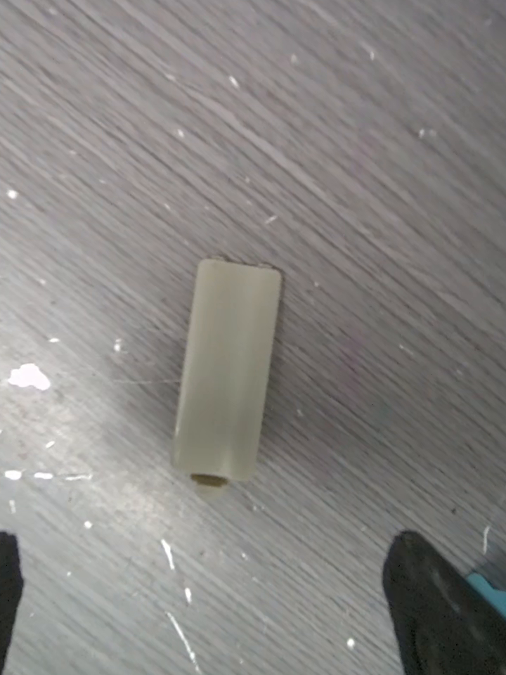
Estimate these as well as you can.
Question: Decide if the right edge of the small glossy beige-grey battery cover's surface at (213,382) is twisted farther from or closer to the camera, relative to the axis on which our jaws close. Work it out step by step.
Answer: Normal (right, down, forward): [-0.06, 0.05, -1.00]
Line between the fingertips: [0.99, -0.01, 0.10]
Result: closer

